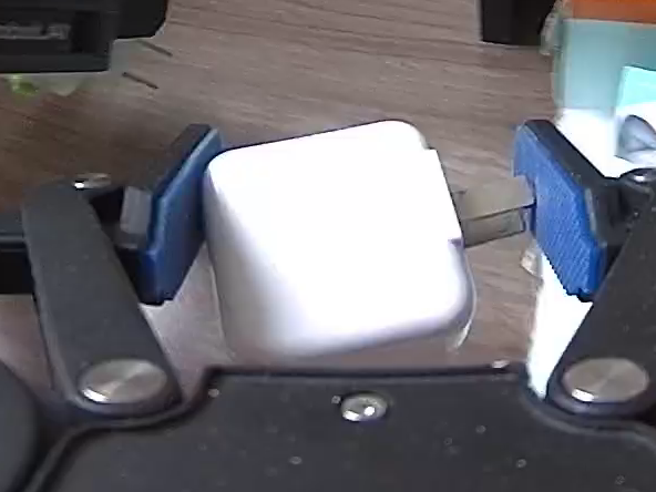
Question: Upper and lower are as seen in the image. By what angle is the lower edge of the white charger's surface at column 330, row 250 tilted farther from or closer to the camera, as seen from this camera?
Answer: 19 degrees closer to the camera

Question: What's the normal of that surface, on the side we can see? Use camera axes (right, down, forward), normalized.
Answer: [-0.01, -0.34, -0.94]

